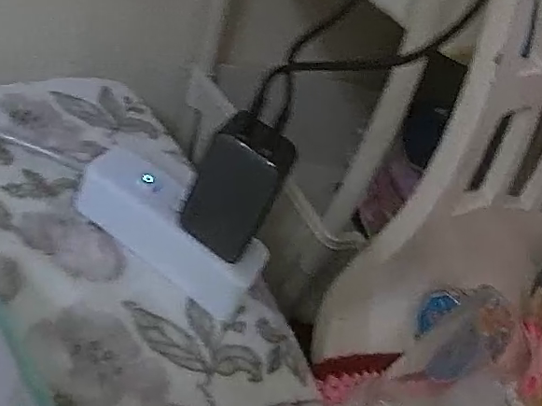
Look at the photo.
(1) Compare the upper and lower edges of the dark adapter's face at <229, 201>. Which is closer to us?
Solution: upper
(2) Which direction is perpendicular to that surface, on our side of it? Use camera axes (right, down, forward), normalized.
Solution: x=-0.27, y=0.43, z=-0.86
